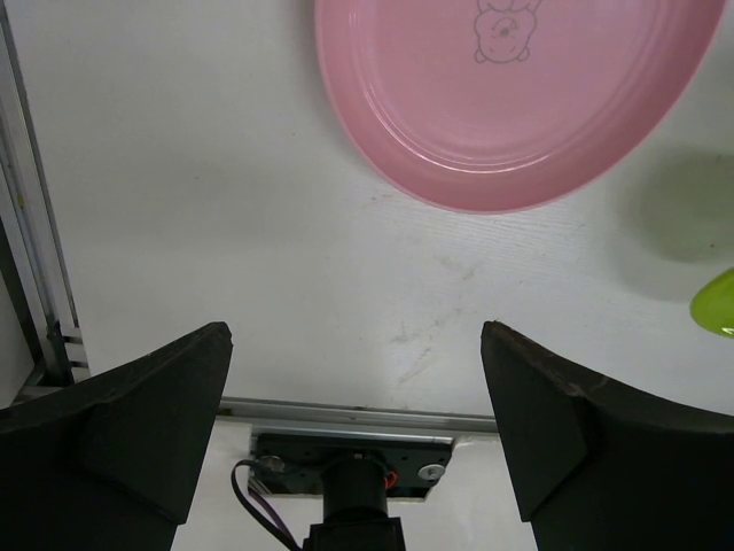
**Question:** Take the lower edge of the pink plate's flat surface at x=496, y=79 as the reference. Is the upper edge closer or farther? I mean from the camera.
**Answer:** Closer.

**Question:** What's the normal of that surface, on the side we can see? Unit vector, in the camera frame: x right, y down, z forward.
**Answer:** x=0.06, y=0.59, z=-0.80

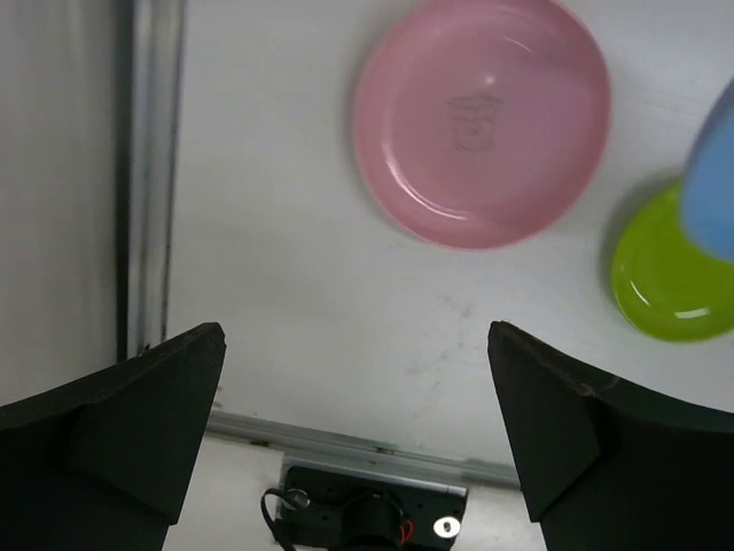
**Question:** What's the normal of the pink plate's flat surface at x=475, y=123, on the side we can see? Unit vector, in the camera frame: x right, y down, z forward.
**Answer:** x=-0.07, y=0.31, z=-0.95

